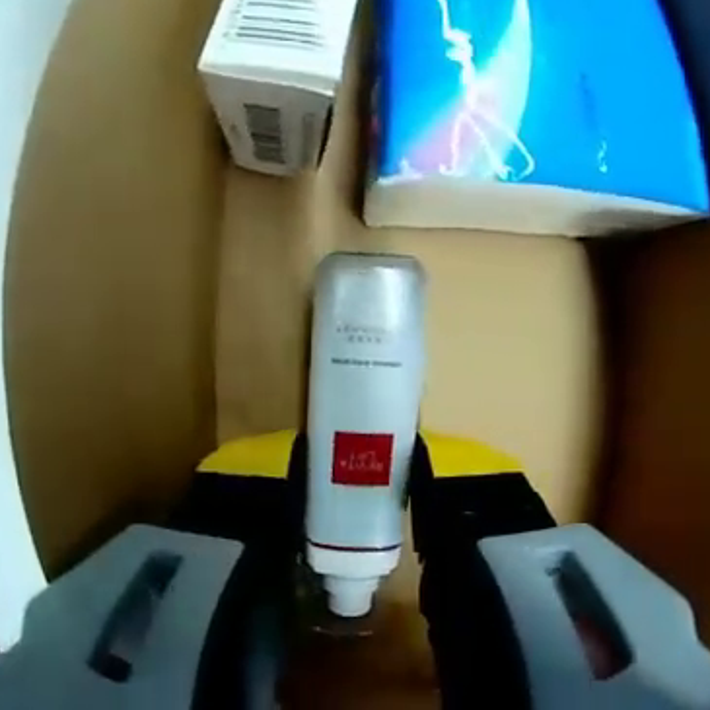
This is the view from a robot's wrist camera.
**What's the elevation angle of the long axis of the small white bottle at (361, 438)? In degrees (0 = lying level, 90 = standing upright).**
1 degree

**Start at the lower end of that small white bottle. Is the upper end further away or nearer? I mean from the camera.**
nearer

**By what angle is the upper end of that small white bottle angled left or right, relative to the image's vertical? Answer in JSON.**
{"direction": "right", "degrees": 5}

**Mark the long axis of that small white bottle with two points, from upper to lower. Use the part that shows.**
(375, 255) and (342, 615)

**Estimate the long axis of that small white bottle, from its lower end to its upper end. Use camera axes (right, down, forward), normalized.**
x=0.07, y=-0.99, z=-0.14

